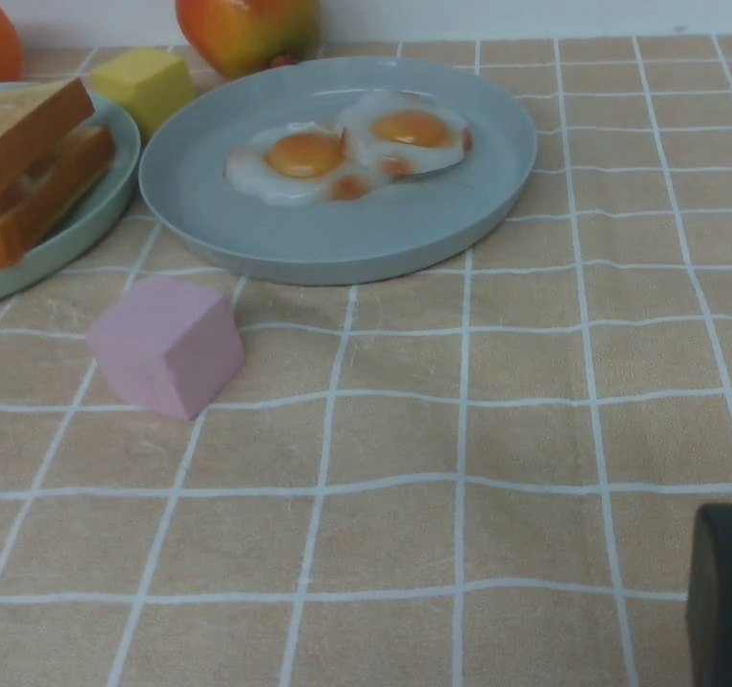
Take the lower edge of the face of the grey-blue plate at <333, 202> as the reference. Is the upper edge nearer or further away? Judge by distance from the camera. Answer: further away
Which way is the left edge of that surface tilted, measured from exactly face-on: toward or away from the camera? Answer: away from the camera
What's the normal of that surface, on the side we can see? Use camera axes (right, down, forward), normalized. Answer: [-0.11, -0.67, -0.73]
